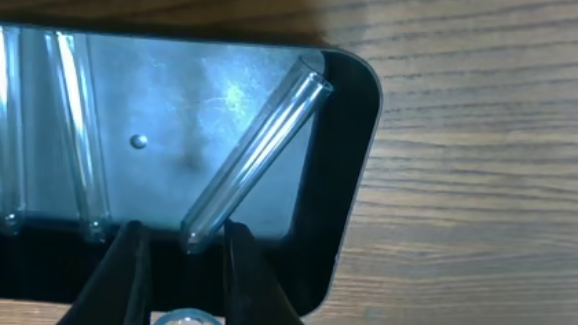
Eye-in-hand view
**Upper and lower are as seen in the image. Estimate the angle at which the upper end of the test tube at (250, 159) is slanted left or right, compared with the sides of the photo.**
Right by 37°.

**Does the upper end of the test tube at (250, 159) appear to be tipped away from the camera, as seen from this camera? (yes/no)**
No.

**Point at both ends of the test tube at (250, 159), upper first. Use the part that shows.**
(316, 69) and (183, 248)

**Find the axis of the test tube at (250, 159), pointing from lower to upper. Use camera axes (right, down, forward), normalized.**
(0.58, -0.75, -0.32)

